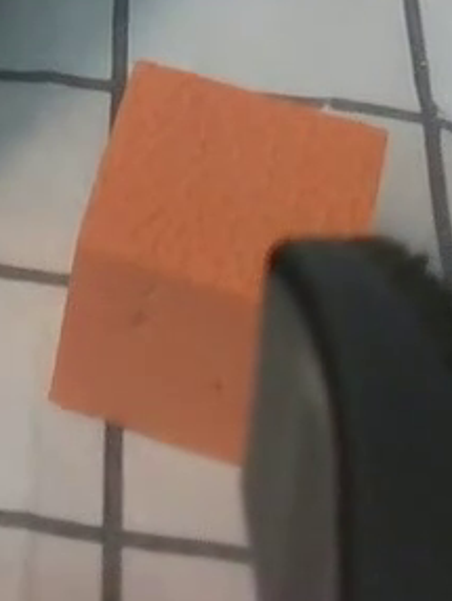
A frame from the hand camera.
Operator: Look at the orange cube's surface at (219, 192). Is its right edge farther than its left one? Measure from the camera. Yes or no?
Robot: yes
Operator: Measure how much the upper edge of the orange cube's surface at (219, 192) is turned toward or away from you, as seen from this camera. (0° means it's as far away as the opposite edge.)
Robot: 39° away
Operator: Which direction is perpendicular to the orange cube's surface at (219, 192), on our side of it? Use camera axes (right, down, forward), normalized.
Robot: [0.17, -0.58, -0.80]
